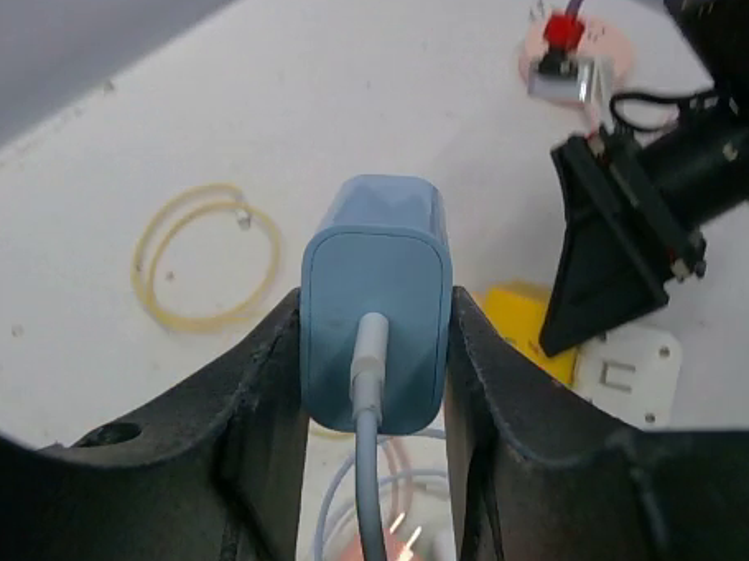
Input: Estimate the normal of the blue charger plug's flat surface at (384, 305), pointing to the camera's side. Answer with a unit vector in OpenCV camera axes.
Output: x=-0.11, y=0.29, z=-0.95
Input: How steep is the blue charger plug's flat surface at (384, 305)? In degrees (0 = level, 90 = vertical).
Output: 45 degrees.
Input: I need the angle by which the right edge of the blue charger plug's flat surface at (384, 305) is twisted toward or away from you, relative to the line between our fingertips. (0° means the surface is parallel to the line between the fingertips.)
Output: 3 degrees toward.
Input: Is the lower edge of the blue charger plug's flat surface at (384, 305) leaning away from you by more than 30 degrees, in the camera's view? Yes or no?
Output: No.
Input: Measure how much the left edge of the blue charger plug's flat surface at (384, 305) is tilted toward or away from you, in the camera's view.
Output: 6 degrees away.
